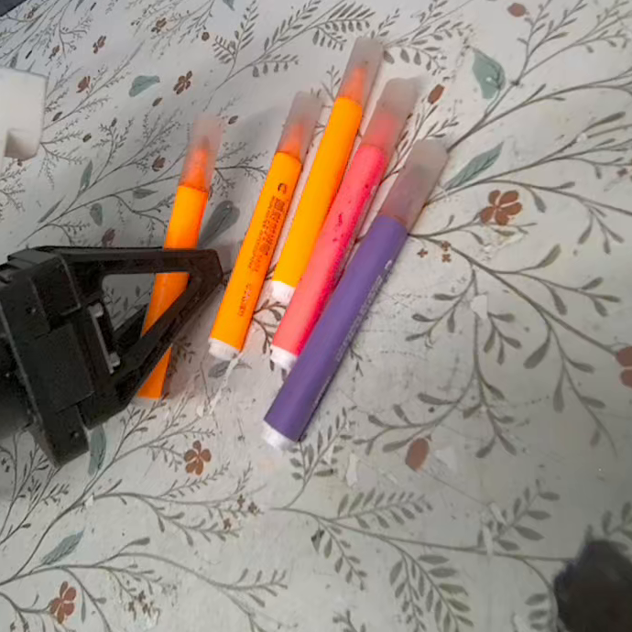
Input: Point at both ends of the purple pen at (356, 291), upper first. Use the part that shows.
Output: (437, 137) and (273, 446)
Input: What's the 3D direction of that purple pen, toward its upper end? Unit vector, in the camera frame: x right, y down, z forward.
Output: (0.50, -0.86, 0.08)
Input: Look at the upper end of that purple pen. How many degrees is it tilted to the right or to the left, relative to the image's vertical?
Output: to the right by 28 degrees
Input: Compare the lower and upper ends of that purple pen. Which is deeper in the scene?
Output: the upper end
